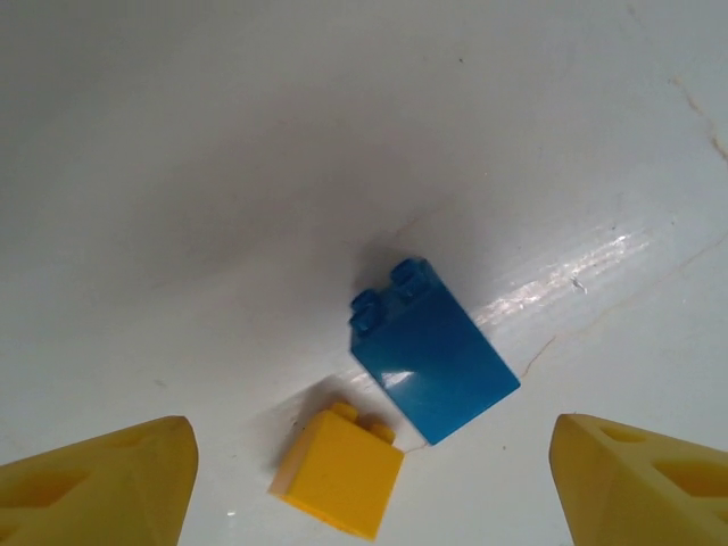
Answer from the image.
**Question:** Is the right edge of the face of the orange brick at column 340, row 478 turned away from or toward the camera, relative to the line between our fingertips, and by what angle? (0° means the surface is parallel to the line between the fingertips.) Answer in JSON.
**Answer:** {"direction": "away", "degrees": 21}

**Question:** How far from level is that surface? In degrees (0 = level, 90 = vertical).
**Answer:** 42°

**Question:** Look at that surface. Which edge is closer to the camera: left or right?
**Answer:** the left edge

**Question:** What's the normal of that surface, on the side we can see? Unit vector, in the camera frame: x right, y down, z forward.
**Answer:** [0.34, -0.39, -0.86]

